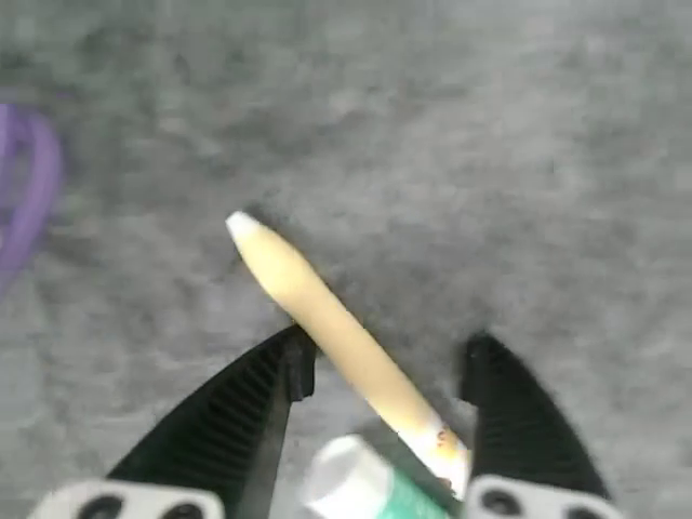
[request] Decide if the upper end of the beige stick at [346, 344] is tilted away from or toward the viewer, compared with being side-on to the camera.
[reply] Toward the viewer
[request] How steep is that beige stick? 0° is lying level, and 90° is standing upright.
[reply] 3°
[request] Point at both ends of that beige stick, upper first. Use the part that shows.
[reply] [232, 213] and [471, 487]
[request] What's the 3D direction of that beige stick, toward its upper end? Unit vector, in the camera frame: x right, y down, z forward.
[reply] (-0.62, -0.75, -0.24)
